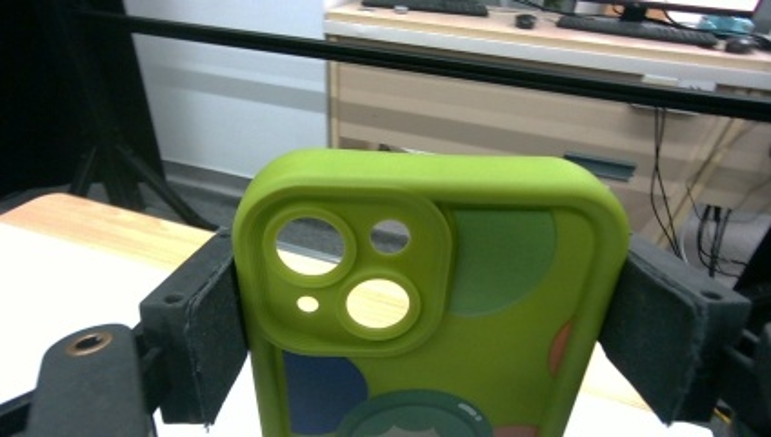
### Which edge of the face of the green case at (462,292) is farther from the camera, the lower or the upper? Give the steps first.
Normal (right, down, forward): (-0.01, 0.38, -0.93)
Result: The lower edge.

